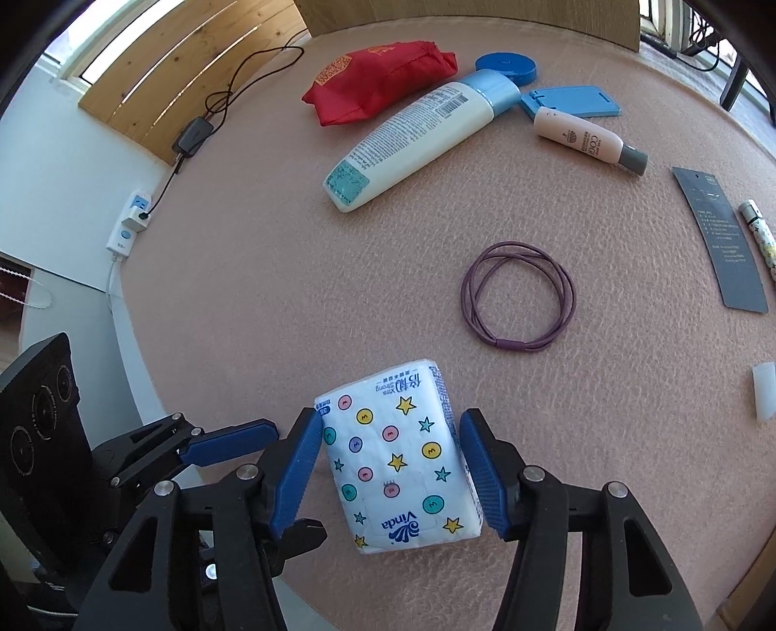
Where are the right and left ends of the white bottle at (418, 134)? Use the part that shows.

(512, 80) and (331, 200)

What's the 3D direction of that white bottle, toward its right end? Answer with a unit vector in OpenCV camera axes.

x=0.78, y=-0.59, z=-0.21

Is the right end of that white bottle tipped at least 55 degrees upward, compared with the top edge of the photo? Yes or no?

No

